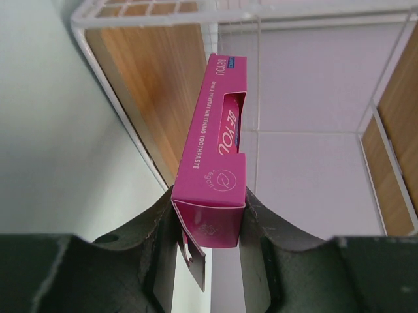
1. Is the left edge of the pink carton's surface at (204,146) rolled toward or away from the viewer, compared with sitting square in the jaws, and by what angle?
4° toward the viewer
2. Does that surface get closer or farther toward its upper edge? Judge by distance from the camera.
farther
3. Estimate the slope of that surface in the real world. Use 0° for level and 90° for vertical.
80°
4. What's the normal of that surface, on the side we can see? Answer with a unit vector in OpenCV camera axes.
[0.05, -0.70, -0.71]
